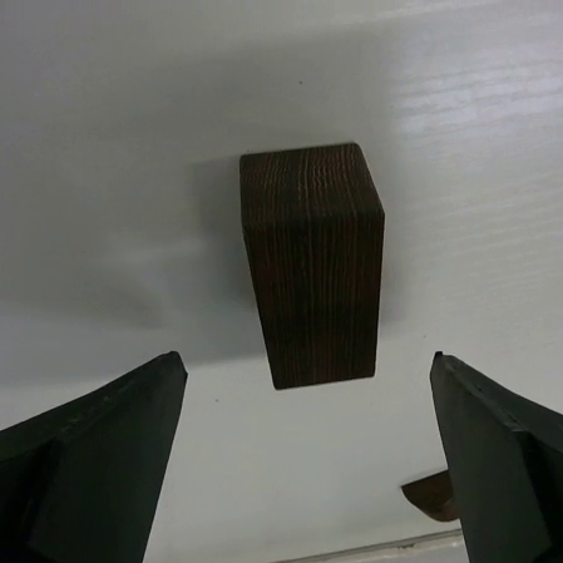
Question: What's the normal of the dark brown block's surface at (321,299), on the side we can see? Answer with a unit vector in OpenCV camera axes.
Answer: x=0.08, y=0.68, z=-0.73

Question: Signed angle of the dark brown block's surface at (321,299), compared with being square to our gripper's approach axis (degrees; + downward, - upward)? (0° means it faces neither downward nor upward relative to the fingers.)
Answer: -4

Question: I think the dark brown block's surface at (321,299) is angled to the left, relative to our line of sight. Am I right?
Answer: No.

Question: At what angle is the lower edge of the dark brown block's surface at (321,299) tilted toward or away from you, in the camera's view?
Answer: 46 deg away.

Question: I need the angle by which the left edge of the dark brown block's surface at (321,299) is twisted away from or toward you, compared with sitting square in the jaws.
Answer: 8 deg toward.

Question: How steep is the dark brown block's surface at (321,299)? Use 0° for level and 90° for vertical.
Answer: 1 deg.

